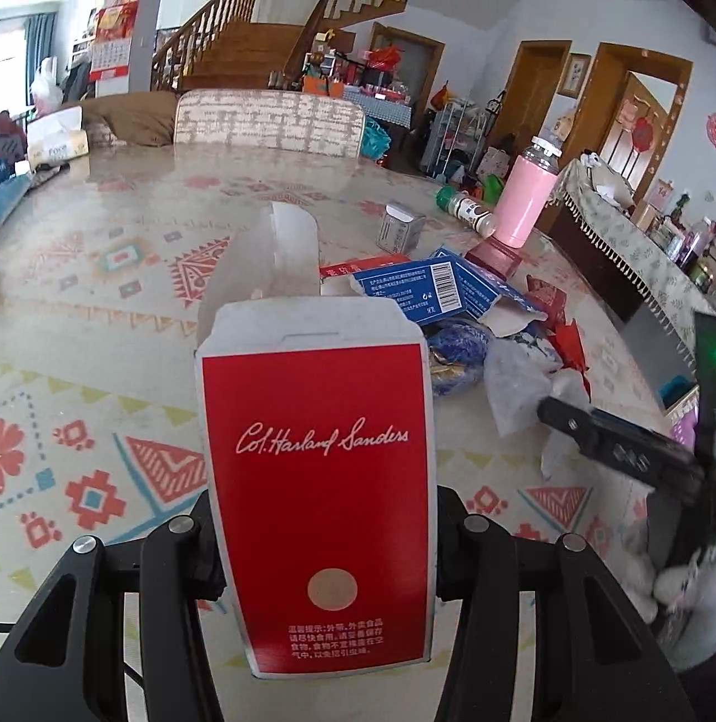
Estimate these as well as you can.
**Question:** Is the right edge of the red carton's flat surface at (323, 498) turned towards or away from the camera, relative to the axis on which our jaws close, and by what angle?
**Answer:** away from the camera by 4 degrees

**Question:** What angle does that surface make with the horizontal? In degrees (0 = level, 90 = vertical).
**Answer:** 31 degrees

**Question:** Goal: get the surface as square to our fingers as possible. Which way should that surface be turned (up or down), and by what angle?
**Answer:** turn it down by 24 degrees

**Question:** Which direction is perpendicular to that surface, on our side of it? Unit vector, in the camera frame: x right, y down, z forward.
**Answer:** x=0.16, y=-0.18, z=-0.97

